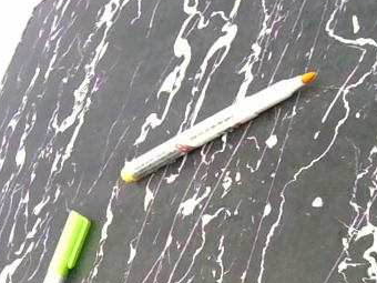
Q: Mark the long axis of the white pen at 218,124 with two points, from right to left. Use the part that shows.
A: 315,72 and 121,177
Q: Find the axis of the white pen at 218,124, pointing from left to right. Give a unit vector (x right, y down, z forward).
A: (0.71, -0.39, -0.59)
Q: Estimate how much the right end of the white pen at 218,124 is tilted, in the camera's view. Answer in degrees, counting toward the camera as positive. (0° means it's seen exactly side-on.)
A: 34
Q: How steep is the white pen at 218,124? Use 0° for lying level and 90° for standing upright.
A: 2 deg
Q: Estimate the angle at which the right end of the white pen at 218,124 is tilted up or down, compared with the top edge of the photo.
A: 28 deg up
